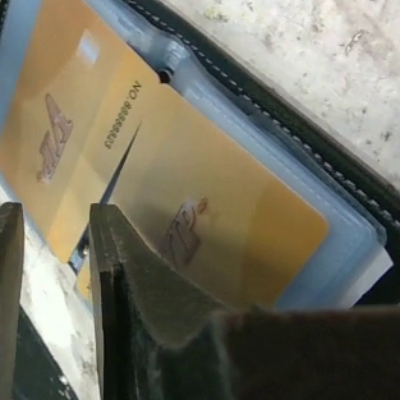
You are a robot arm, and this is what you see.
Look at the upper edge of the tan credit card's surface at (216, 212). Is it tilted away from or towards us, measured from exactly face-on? Towards.
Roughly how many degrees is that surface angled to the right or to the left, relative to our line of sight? Left by 39 deg.
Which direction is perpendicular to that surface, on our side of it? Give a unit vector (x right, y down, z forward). [-0.62, 0.24, -0.74]
